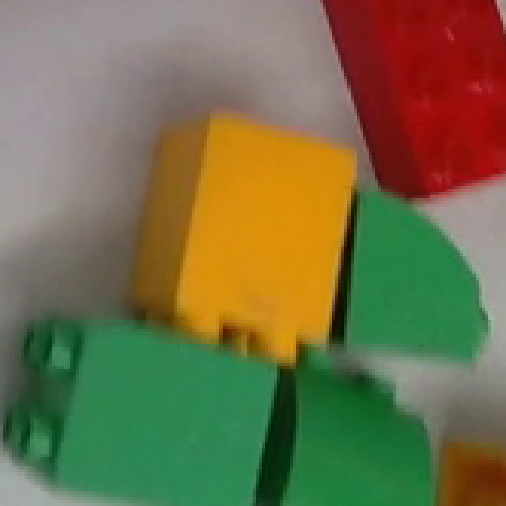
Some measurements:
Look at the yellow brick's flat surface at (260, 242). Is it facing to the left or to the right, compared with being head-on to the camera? to the right
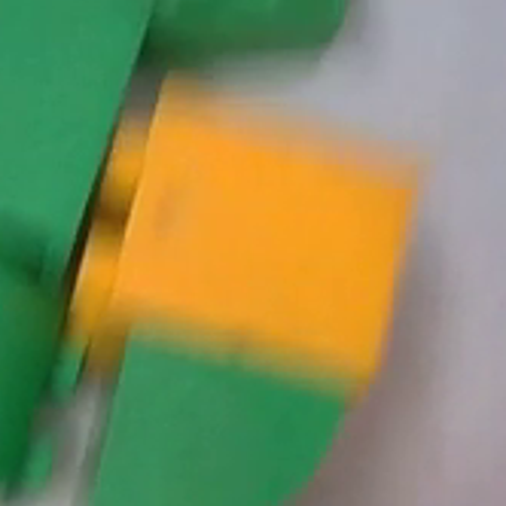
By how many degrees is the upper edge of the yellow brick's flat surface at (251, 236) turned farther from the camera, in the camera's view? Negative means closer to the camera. 22
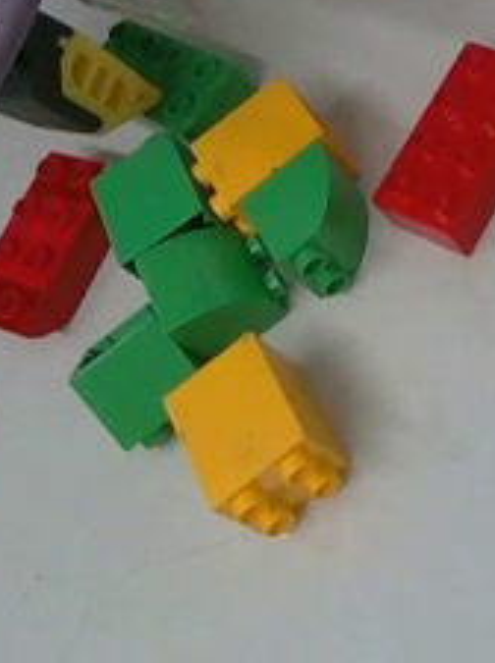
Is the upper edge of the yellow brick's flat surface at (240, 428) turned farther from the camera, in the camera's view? yes
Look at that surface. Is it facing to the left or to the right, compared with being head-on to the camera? to the left
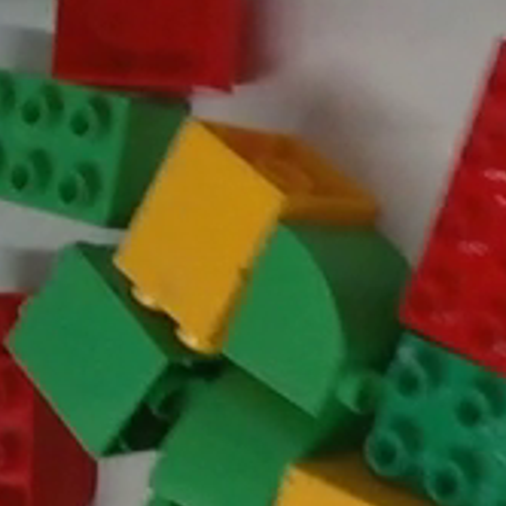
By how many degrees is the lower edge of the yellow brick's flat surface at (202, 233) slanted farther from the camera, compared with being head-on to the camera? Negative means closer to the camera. -4
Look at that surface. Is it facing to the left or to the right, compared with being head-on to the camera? to the left
